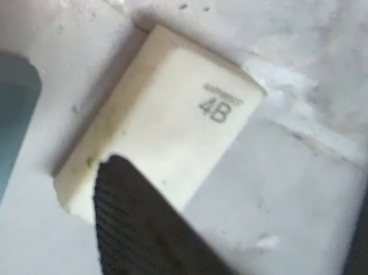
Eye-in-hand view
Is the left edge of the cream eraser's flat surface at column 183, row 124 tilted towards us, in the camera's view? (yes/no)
yes

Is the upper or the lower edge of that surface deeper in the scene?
lower

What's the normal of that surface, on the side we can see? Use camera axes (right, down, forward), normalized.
x=0.41, y=0.55, z=-0.73

